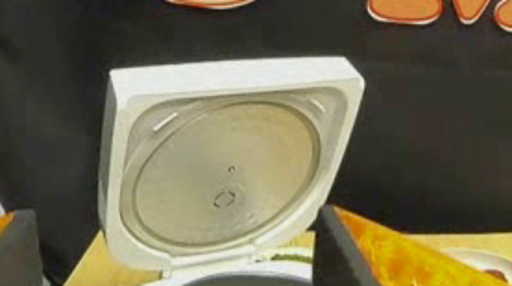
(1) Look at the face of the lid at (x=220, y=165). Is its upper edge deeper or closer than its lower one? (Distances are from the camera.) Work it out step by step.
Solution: Normal (right, down, forward): x=0.39, y=0.59, z=-0.70
Result: closer
